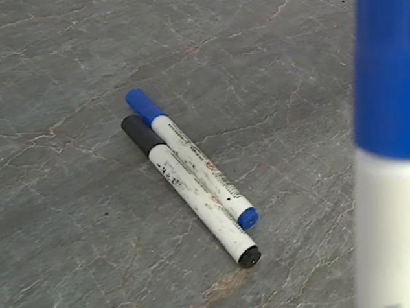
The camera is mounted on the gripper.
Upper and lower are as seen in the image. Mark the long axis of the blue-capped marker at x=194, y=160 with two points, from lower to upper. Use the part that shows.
x=254, y=224 and x=130, y=90

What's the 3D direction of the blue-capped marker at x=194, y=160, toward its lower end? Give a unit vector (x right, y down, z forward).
(0.55, 0.59, -0.59)

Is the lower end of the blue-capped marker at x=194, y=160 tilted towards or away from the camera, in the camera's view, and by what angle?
towards by 37°

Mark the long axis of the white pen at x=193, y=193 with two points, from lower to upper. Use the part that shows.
x=255, y=263 and x=126, y=117

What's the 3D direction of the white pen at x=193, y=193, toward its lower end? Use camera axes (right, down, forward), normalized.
(0.55, 0.59, -0.59)

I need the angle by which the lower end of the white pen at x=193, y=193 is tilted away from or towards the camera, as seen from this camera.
towards by 35°

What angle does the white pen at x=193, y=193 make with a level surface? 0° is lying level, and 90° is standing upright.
1°

